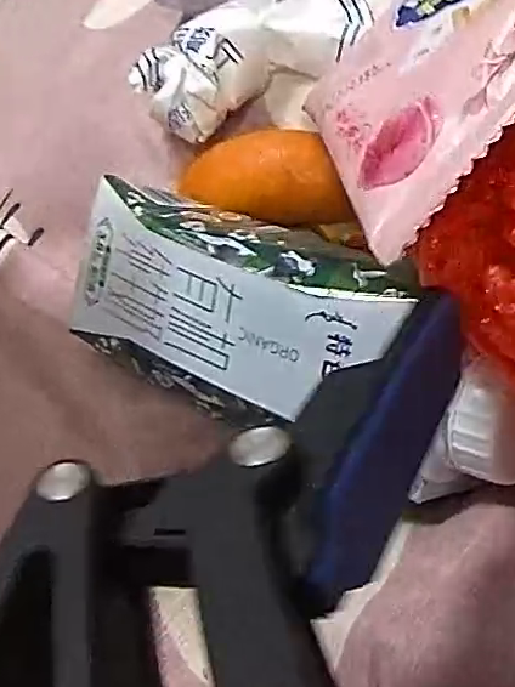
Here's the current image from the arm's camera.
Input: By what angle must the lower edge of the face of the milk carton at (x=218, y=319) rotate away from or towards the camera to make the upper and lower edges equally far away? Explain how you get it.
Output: Normal (right, down, forward): [-0.59, 0.05, -0.81]
Result: turn it towards the camera by 1 degree
